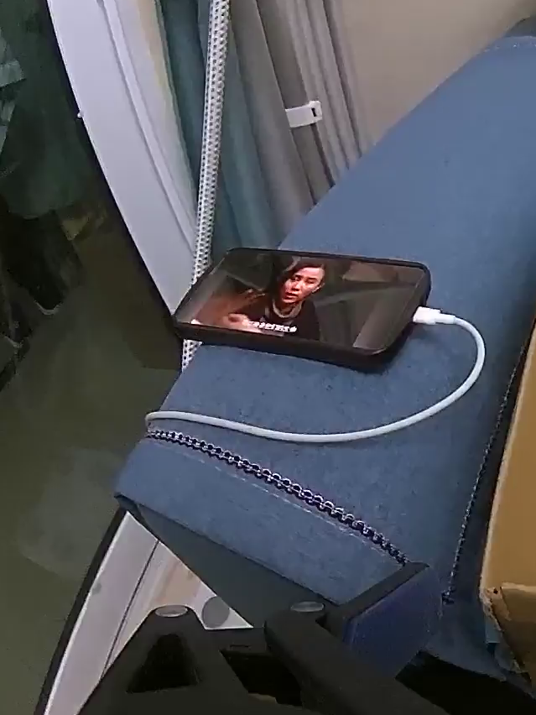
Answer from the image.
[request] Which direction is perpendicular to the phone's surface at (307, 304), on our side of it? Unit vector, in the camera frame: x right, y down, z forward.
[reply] [-0.33, -0.68, -0.65]
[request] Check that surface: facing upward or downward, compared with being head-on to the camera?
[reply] upward
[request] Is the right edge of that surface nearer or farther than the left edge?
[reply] nearer
